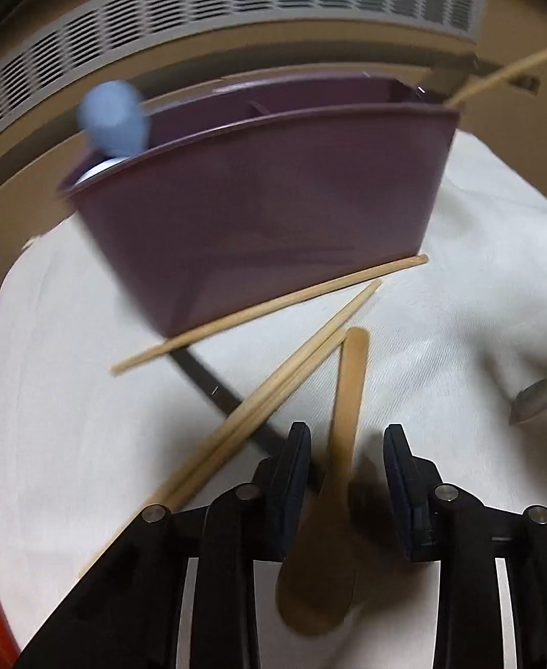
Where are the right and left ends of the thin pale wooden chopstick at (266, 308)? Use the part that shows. (427, 256) and (110, 371)
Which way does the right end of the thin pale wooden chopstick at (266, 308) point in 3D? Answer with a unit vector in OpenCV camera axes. (0.94, -0.34, 0.07)
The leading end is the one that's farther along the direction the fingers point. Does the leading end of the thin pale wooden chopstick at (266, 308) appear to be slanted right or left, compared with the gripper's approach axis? Right
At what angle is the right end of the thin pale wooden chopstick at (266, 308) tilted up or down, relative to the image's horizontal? Up by 20 deg
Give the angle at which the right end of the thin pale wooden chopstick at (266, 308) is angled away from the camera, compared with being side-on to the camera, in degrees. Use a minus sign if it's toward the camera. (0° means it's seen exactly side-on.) 6
